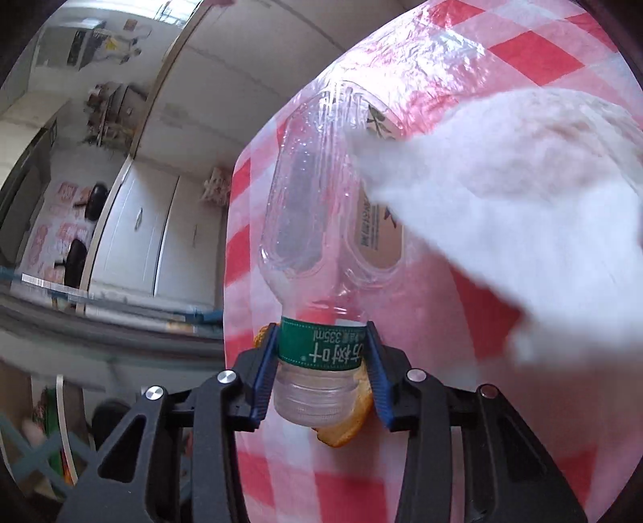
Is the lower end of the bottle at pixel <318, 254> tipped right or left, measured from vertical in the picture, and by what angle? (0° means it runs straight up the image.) 0 degrees
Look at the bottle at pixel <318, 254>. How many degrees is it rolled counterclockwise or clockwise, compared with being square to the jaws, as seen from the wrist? 1 degree counterclockwise
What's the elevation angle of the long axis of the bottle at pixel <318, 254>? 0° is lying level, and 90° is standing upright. 10 degrees
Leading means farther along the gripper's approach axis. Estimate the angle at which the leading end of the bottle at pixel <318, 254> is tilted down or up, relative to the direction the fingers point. 71 degrees up
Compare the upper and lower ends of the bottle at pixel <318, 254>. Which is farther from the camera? upper
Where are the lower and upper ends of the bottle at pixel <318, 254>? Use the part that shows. <319, 427> and <318, 81>
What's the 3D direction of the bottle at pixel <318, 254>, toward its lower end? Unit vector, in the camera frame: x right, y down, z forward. [0.01, 1.00, -0.10]
